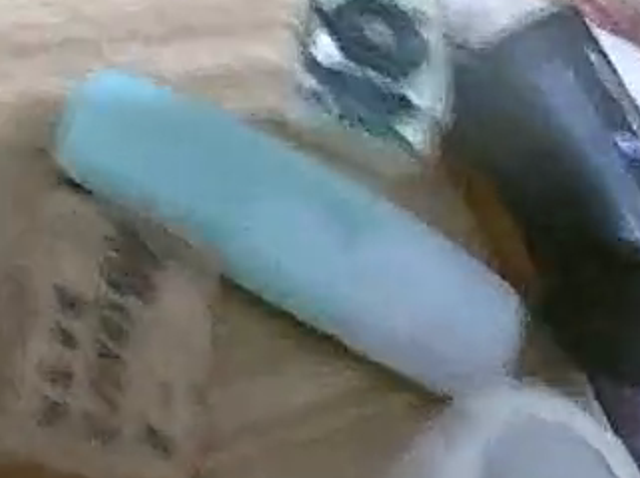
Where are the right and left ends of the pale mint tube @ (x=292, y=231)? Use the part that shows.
(x=511, y=368) and (x=65, y=101)
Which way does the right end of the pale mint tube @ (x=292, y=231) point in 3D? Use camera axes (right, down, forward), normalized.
(0.86, 0.49, 0.11)
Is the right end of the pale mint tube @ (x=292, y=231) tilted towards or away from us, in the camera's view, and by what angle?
away from us by 5°
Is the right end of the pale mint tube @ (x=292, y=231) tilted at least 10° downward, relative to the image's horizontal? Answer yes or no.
yes
